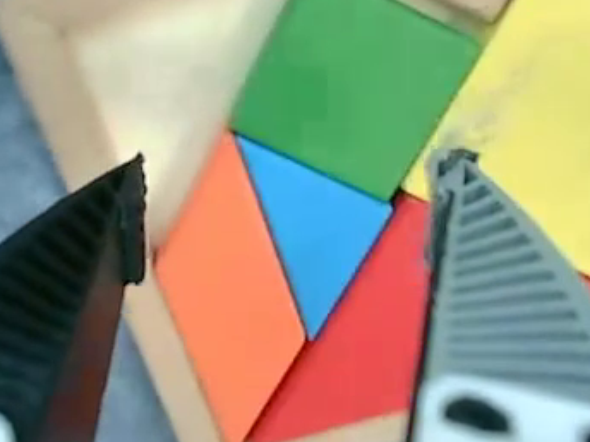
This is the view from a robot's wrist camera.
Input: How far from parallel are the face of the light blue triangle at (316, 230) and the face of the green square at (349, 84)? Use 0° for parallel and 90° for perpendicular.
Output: 2°
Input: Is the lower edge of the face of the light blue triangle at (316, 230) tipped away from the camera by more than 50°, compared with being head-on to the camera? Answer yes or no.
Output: no
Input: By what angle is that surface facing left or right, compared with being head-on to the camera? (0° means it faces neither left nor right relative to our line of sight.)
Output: 5° right
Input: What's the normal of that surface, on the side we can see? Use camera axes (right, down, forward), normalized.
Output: [0.05, 0.46, -0.89]
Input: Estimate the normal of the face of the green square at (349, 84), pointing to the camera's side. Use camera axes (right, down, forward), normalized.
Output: [0.05, 0.49, -0.87]
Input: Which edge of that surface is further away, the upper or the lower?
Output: the lower edge
